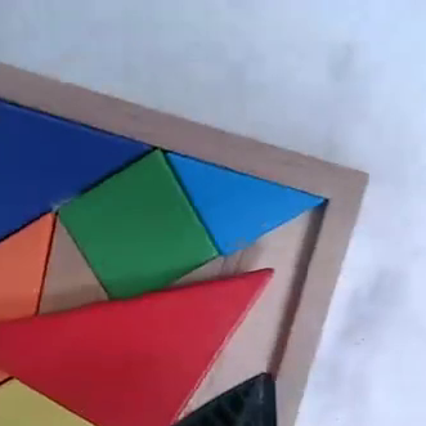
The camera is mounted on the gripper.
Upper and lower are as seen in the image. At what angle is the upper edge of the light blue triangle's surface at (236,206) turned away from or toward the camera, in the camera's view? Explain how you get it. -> Normal (right, down, forward): (-0.11, 0.05, -0.99)
Result: 2 degrees toward the camera
